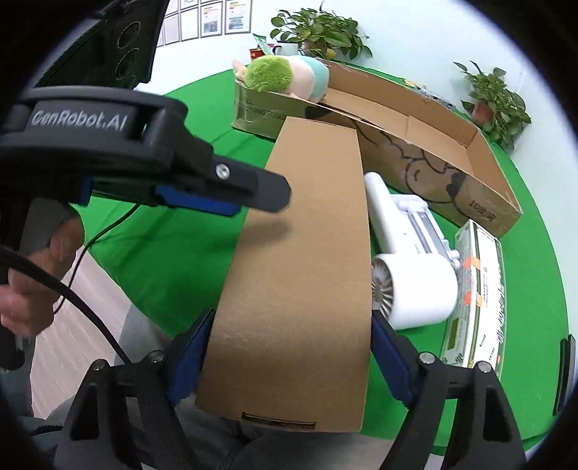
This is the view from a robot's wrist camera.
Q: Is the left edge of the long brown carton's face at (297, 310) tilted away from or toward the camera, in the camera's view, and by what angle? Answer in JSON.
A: {"direction": "toward", "degrees": 4}
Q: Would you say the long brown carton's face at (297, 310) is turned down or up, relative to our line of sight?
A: Up
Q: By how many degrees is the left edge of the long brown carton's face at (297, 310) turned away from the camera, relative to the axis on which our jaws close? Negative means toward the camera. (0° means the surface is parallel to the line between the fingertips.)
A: -3
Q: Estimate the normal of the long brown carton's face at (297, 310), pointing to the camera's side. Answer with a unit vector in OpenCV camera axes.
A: x=0.04, y=-0.61, z=-0.79
